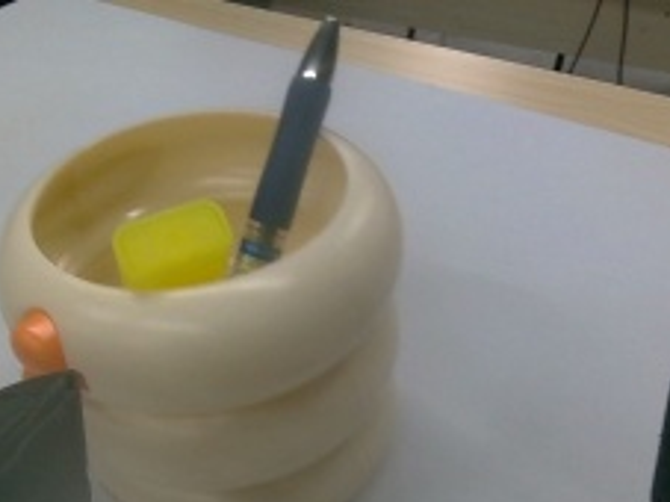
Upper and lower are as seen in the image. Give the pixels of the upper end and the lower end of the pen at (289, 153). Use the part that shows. (334, 18) and (249, 274)
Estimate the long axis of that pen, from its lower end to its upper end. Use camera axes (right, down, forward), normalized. x=0.34, y=-0.94, z=-0.09
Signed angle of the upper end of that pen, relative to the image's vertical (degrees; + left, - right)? -18
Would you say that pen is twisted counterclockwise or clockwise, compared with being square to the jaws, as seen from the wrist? clockwise
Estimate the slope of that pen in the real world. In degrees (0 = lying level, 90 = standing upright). 51°
